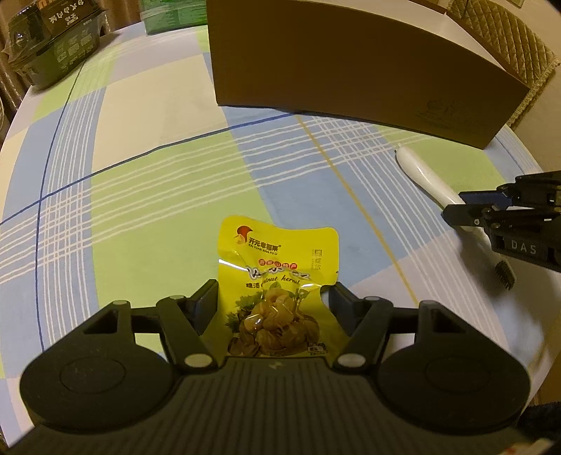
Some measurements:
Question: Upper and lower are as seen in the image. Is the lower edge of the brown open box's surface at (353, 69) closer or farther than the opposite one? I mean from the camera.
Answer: farther

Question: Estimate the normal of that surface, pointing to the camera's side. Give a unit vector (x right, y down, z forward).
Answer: [-0.06, 0.90, -0.43]

